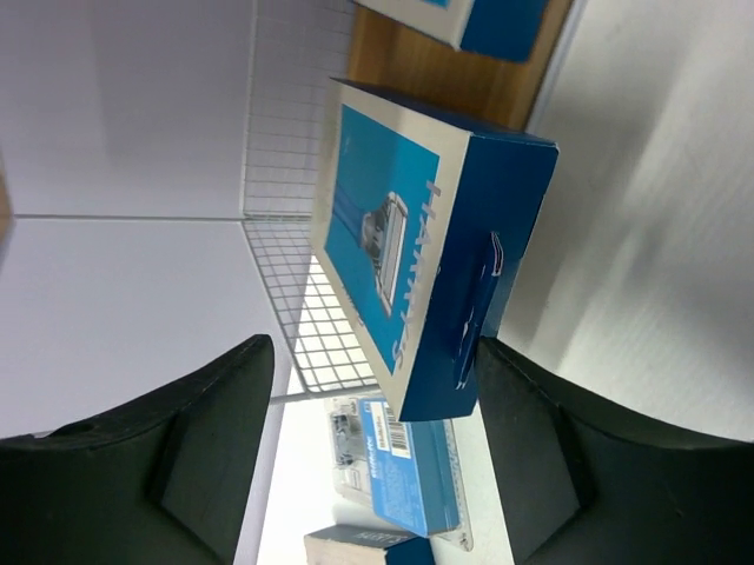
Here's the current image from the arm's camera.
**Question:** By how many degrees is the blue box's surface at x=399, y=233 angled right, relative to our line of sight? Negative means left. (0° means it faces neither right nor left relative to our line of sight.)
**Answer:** -67

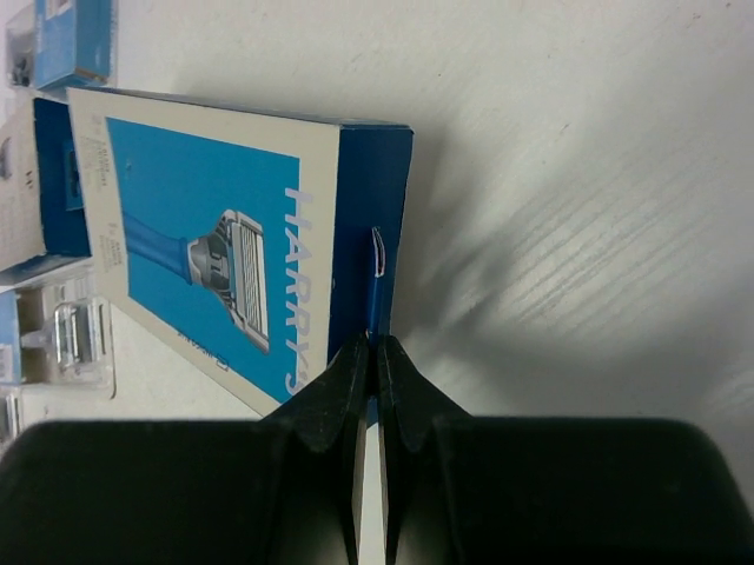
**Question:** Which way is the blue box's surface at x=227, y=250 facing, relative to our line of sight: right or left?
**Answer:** left

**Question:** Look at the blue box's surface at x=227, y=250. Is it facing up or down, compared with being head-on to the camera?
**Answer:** down

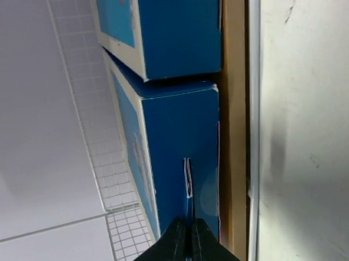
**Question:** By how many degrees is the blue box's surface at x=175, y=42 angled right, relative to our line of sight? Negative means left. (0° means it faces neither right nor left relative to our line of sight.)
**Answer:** 18

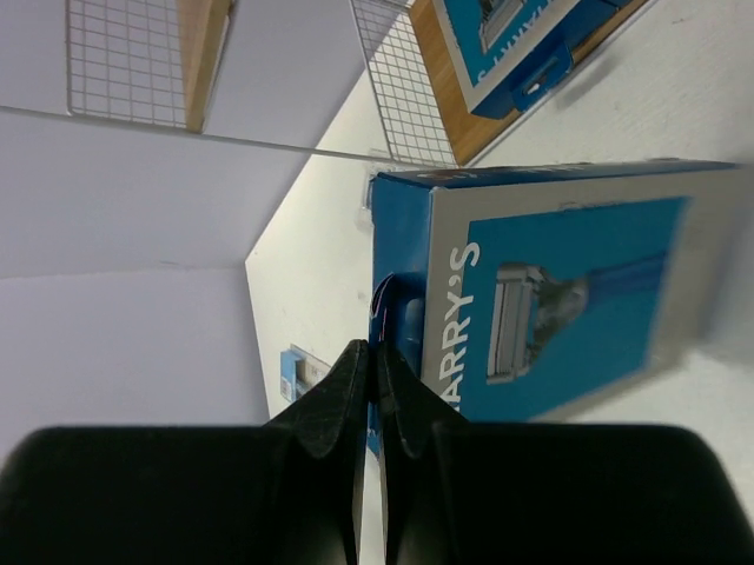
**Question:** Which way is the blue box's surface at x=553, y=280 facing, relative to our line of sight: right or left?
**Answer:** right

